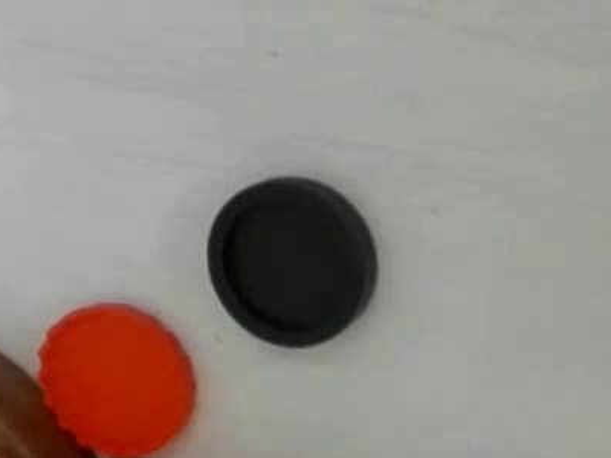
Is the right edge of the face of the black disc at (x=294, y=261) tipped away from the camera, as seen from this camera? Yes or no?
No
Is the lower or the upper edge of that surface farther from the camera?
Lower
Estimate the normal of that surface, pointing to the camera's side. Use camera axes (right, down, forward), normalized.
[-0.37, 0.16, -0.91]
